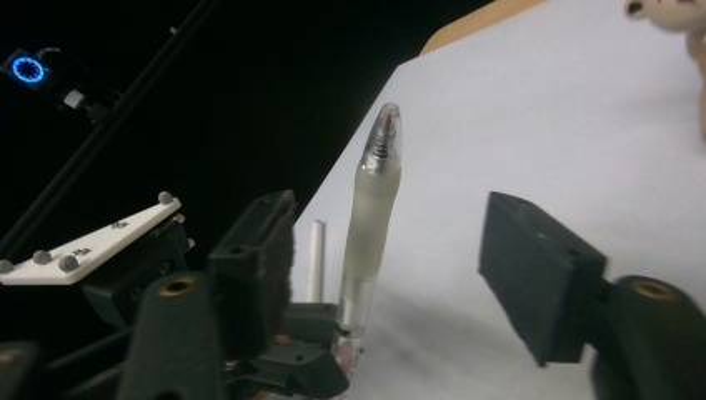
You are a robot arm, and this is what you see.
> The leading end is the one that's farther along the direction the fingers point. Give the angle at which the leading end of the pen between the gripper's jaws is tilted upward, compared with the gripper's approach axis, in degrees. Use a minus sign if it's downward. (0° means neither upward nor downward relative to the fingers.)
-69
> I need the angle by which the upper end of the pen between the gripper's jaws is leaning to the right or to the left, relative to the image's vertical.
right by 11 deg
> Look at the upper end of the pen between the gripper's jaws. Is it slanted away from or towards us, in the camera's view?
towards
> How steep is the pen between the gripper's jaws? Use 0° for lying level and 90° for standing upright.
38 deg
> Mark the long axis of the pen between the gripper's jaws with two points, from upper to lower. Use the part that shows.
392,104 and 340,373
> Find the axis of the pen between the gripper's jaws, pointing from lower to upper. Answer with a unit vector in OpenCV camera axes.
x=0.11, y=-0.77, z=-0.63
